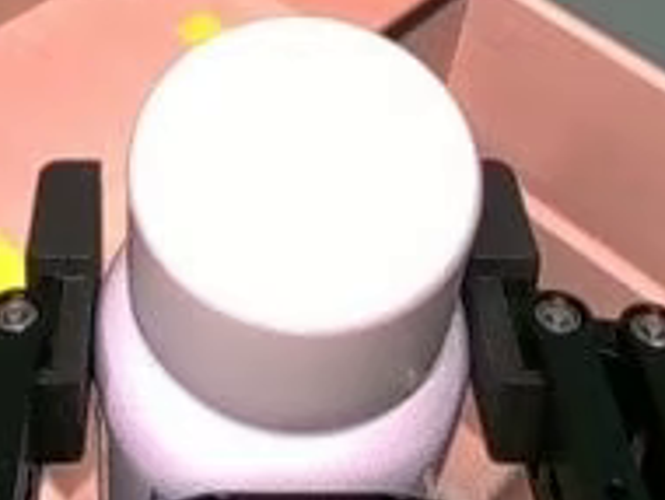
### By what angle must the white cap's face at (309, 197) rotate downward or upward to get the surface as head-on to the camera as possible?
Turn it down by 38°.

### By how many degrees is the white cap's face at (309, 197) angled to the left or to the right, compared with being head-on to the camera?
Right by 5°.

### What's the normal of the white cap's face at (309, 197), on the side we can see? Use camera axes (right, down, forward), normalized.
(0.08, -0.59, -0.80)

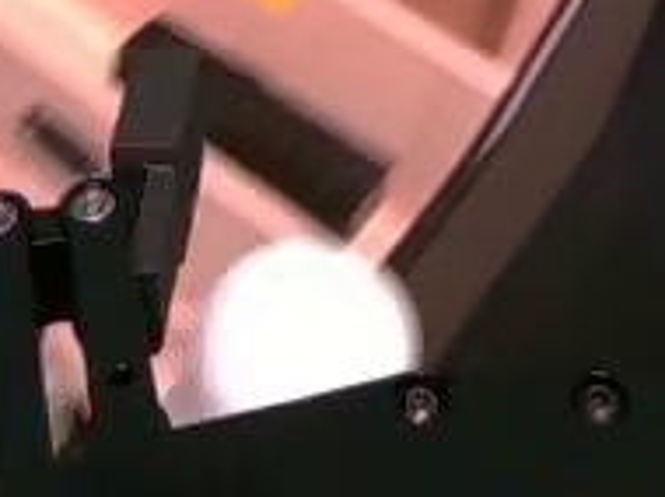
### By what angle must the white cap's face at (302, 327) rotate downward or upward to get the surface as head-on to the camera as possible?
Turn it down by 28°.

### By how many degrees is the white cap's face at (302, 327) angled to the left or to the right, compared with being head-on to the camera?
Right by 8°.

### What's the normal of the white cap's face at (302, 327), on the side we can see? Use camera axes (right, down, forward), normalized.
(0.14, -0.51, -0.85)

